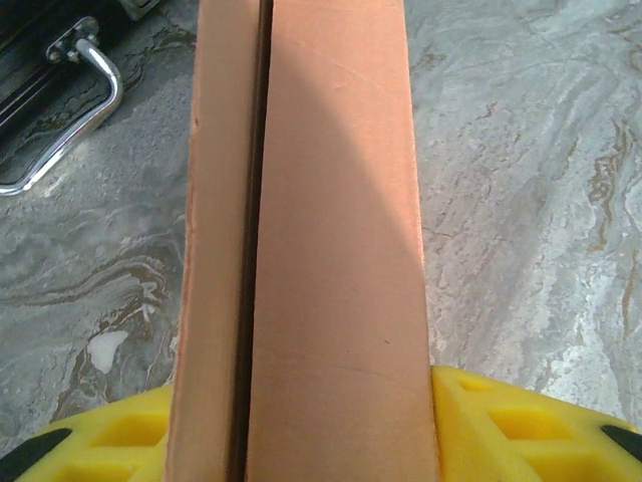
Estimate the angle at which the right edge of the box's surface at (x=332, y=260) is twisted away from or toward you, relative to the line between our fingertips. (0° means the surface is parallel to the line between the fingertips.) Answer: 7 deg away from me
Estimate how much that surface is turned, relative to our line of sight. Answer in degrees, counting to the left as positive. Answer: -7
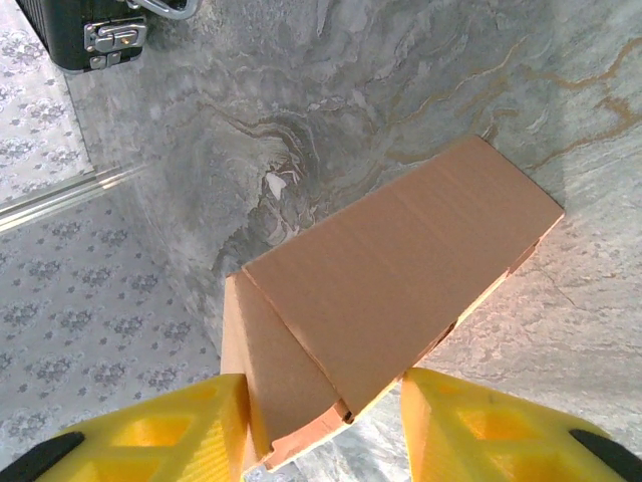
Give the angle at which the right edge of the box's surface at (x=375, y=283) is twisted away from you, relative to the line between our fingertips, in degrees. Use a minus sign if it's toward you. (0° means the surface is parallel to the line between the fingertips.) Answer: 11
